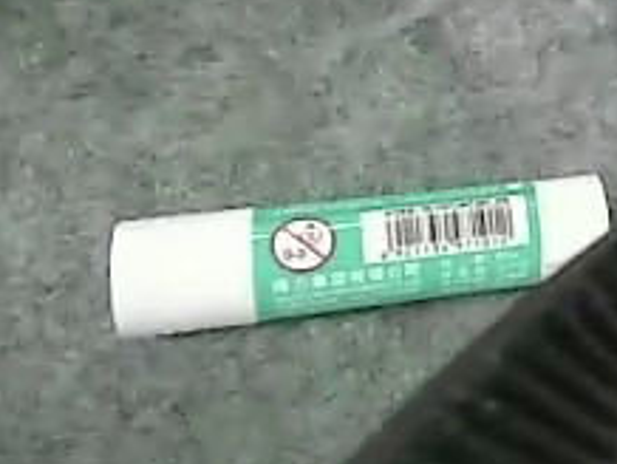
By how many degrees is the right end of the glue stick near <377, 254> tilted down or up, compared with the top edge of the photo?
up by 7 deg
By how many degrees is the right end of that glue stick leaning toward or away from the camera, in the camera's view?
toward the camera by 5 deg
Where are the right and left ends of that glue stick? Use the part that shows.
<608, 224> and <112, 287>
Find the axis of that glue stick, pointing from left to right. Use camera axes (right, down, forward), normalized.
x=0.99, y=-0.09, z=-0.14
